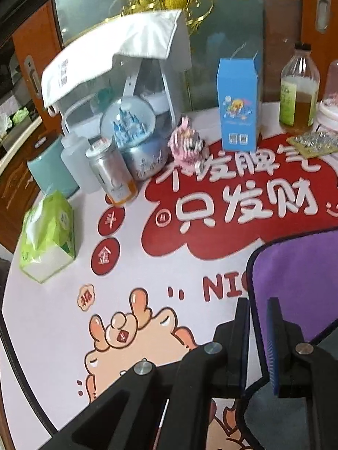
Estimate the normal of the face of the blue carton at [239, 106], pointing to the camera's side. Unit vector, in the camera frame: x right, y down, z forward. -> [-0.31, 0.81, -0.50]
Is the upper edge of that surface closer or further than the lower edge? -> closer
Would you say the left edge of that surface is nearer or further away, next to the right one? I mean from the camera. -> further away
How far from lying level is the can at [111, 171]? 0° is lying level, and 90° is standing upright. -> 83°
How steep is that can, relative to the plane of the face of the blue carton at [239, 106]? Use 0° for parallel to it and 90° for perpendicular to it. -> 6°
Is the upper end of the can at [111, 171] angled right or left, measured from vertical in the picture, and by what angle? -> left by 27°
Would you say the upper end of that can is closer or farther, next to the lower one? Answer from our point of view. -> closer
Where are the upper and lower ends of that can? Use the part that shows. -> [96, 140] and [127, 201]
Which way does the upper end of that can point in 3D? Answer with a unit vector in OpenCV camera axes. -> [-0.35, -0.67, -0.65]
